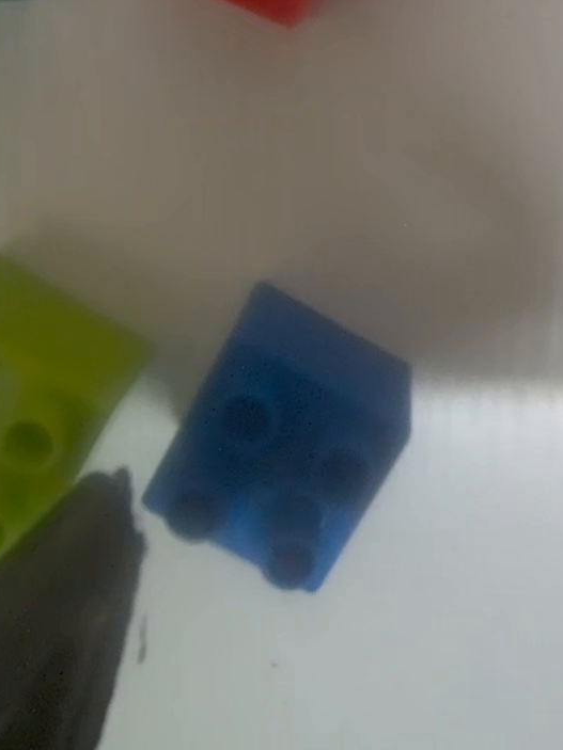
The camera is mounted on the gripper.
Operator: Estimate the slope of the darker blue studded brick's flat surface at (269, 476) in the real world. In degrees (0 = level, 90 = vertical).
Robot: 13°
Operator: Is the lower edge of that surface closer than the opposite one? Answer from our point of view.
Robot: no
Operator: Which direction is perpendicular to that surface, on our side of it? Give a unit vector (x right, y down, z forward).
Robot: [-0.19, 0.30, -0.94]
